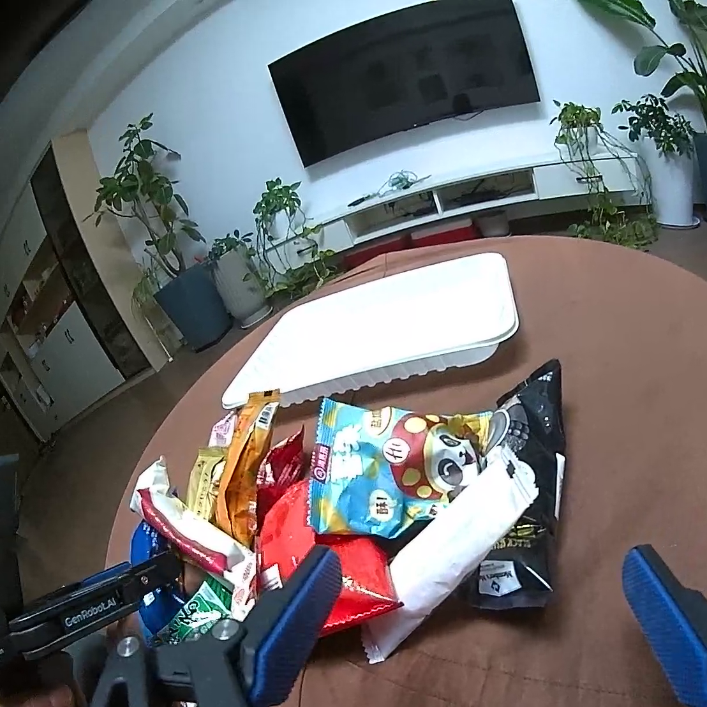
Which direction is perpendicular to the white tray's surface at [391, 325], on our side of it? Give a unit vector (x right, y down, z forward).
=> (-0.40, -0.81, -0.43)
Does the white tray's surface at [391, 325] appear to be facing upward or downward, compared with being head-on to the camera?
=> Upward
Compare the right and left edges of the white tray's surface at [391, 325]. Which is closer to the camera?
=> The right edge
